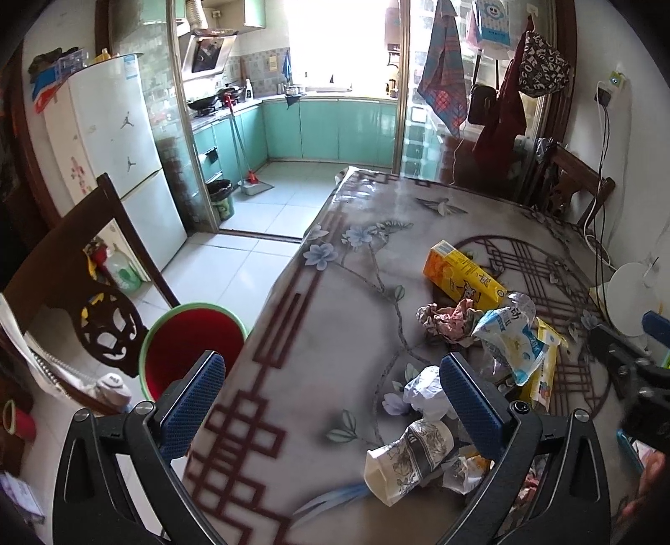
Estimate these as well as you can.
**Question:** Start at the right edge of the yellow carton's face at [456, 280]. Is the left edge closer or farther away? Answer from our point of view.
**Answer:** Farther away

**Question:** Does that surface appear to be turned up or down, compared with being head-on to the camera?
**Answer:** Down

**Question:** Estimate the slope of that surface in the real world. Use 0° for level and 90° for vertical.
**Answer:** 89 degrees

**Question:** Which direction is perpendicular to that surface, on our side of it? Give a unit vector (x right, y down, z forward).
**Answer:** [-0.81, 0.41, -0.42]

